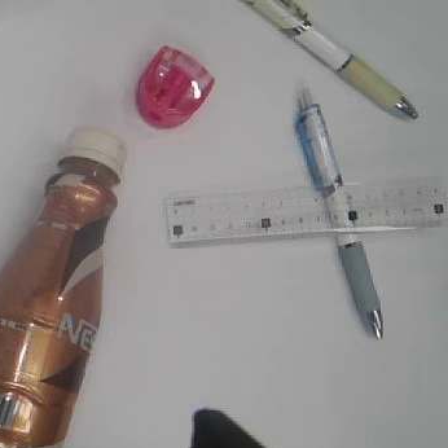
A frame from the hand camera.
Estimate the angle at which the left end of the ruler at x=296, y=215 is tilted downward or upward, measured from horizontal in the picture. Downward by 3 degrees
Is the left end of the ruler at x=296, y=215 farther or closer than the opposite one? Closer
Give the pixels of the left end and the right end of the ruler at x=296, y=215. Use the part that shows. x=166, y=223 and x=447, y=206
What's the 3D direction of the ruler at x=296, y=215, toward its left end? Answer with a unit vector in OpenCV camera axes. [-0.94, 0.04, -0.33]
